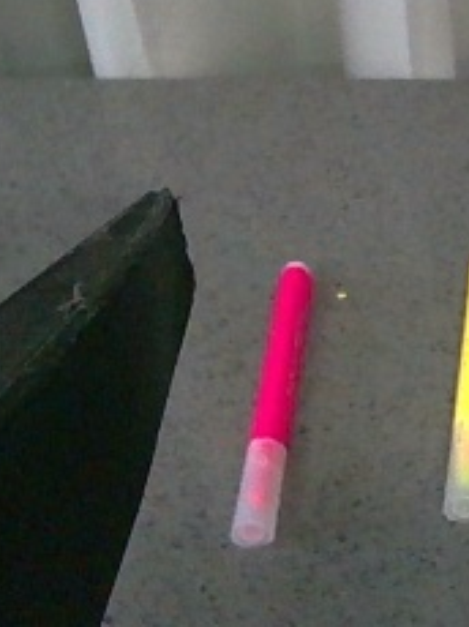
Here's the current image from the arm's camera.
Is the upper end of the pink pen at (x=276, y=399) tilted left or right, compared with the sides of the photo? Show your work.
Ends: upper (x=300, y=262); lower (x=250, y=547)
Result: right
